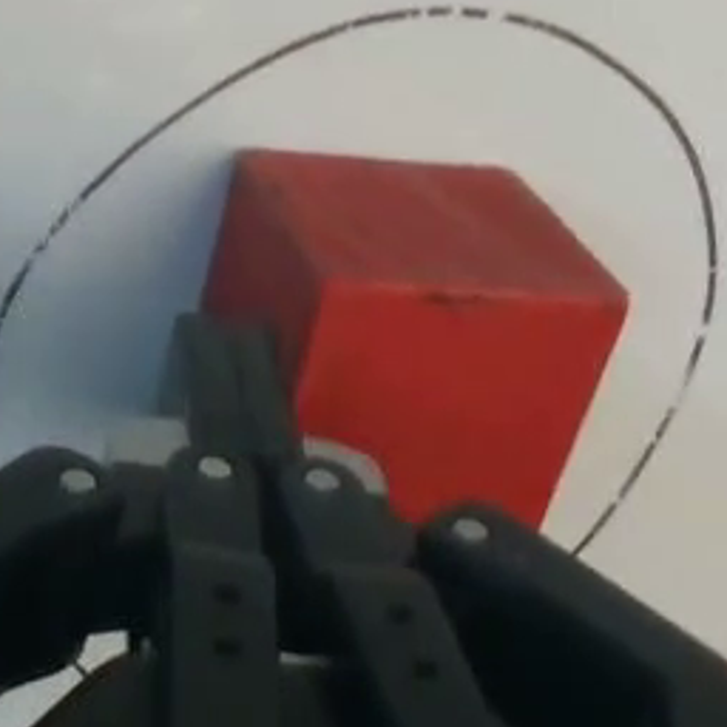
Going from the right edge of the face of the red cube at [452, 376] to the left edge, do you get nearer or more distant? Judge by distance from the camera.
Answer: nearer
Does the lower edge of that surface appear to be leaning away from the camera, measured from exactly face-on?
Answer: yes
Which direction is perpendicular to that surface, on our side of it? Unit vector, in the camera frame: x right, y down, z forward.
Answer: (0.32, 0.46, -0.83)
